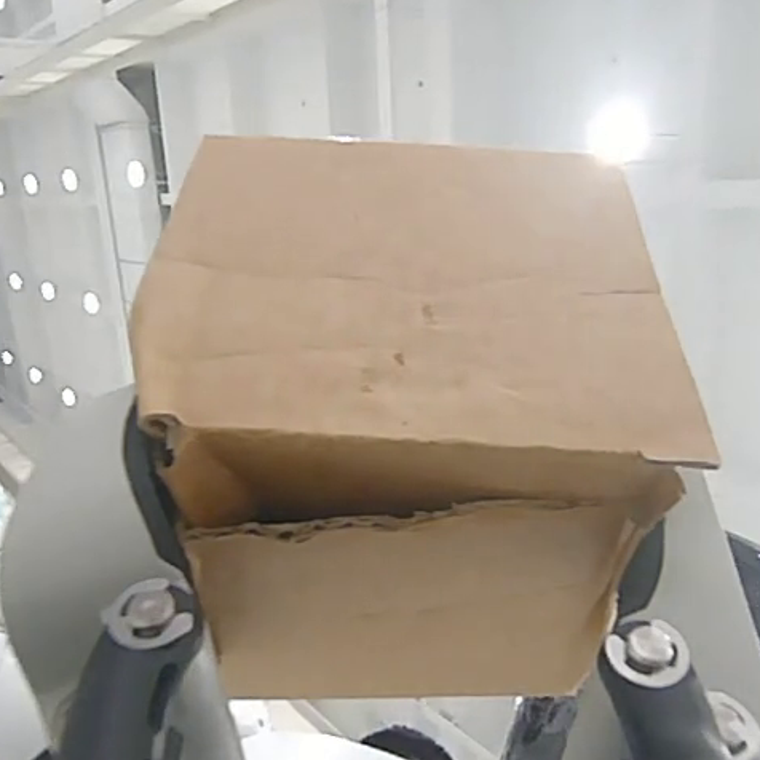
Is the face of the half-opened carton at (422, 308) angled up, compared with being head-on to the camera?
Yes

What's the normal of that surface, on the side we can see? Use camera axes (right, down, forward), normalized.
x=0.04, y=-0.69, z=-0.72

